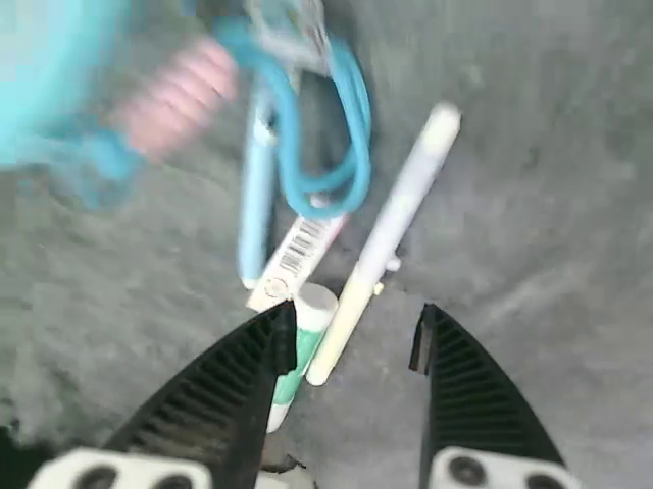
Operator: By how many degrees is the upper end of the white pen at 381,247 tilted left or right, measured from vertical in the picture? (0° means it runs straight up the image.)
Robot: 26 deg right.
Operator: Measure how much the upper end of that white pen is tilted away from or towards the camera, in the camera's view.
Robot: 22 deg towards.
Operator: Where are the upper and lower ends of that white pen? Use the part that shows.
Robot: 451,105 and 313,385
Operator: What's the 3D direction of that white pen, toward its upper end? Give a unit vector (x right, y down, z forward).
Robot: (0.37, -0.85, -0.38)
